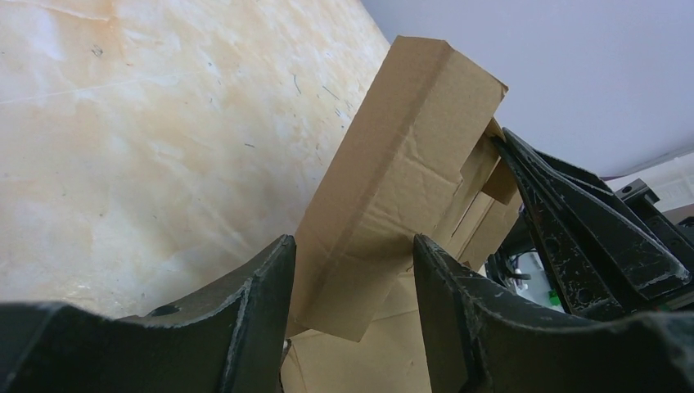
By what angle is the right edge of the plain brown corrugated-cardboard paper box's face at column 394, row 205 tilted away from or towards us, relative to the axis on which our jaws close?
18 deg away from us.
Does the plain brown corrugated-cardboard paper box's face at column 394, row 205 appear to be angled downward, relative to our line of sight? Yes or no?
Yes.
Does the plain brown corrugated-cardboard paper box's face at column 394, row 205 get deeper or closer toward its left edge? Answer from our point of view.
Closer.
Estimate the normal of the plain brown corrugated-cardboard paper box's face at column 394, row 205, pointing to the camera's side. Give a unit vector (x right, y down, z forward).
[0.30, 0.31, -0.90]
